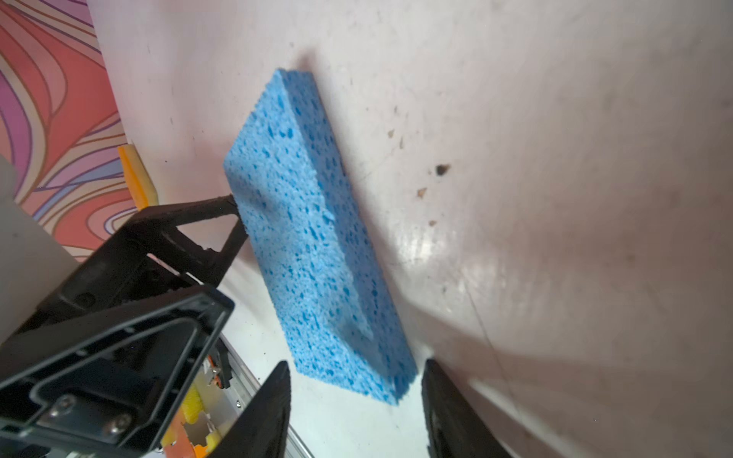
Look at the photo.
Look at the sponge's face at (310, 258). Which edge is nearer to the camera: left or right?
Right.
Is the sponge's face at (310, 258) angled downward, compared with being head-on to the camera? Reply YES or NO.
YES
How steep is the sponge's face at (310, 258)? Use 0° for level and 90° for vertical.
1°.
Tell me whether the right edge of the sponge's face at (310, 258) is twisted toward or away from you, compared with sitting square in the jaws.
Toward.
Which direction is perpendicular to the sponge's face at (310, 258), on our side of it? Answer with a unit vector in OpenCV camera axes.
[-0.64, 0.28, -0.71]
